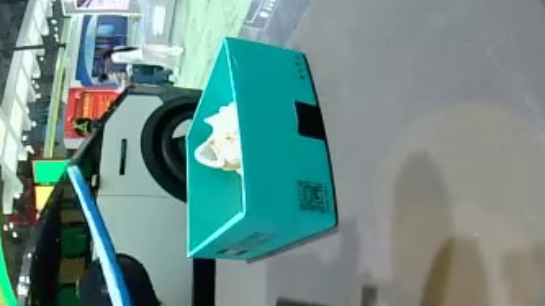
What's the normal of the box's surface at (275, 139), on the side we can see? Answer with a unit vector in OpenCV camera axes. x=0.42, y=-0.42, z=-0.81
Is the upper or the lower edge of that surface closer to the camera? The lower edge
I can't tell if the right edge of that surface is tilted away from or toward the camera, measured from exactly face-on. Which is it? Away from the camera
